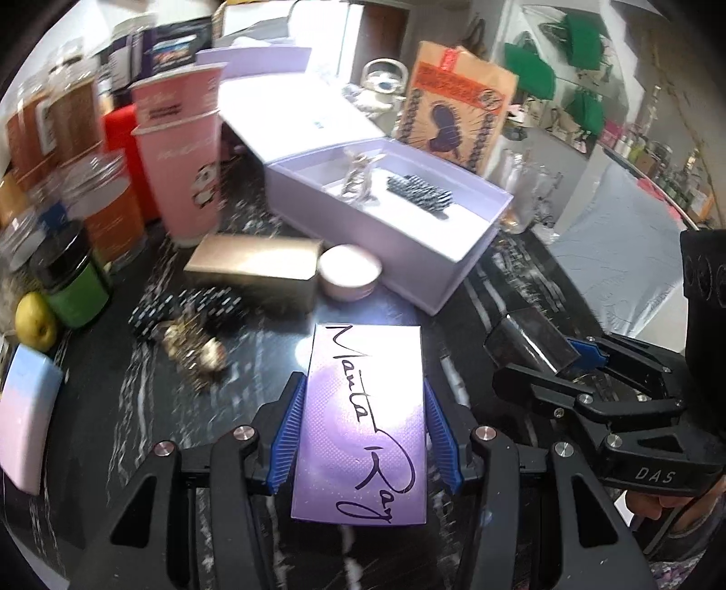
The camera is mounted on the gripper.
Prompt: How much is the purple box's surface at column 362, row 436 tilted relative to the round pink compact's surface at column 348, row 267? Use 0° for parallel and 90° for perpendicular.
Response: 8°

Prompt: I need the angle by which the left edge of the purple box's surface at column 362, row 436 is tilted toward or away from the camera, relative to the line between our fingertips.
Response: Toward by 1°

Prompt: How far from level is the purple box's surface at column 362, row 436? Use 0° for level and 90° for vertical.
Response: 8°

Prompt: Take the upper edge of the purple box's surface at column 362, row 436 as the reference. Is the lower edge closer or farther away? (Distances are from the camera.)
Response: Closer

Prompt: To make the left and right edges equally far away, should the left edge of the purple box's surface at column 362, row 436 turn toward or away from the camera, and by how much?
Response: Turn it away from the camera by 2°

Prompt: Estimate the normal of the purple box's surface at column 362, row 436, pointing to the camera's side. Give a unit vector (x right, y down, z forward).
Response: x=0.03, y=-0.62, z=-0.79

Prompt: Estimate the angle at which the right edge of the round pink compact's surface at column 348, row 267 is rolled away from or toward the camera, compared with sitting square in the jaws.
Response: Away by 9°

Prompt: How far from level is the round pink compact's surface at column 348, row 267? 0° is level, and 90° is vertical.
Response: 2°

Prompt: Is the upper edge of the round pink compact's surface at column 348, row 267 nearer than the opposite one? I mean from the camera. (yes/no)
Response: No

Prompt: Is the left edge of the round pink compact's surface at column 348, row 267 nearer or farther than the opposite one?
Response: Nearer

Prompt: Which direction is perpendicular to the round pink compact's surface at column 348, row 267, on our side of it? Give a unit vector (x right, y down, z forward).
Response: x=0.17, y=-0.64, z=-0.75

